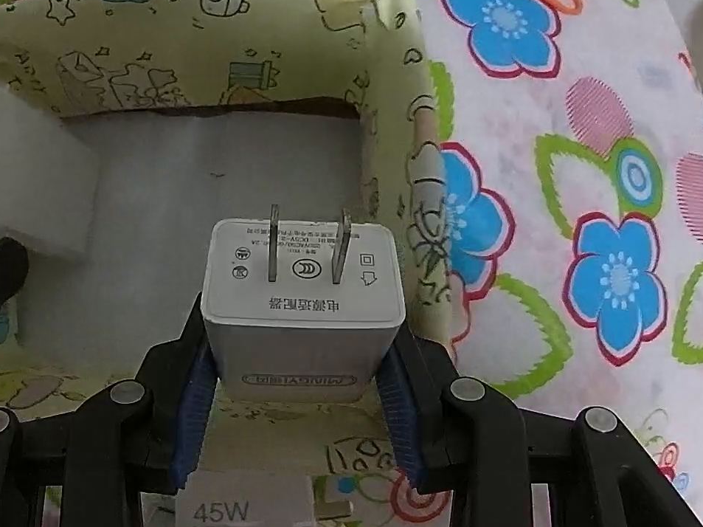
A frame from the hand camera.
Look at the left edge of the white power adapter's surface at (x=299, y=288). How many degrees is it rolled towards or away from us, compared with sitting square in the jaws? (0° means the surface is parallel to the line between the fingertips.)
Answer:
Towards by 2 deg
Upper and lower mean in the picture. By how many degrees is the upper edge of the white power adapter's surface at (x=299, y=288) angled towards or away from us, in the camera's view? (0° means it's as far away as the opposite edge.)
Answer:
Away by 26 deg
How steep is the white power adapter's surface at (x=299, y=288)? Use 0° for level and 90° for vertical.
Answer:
21 deg
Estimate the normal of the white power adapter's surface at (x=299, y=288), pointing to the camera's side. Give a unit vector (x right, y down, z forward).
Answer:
(0.15, -0.50, -0.86)
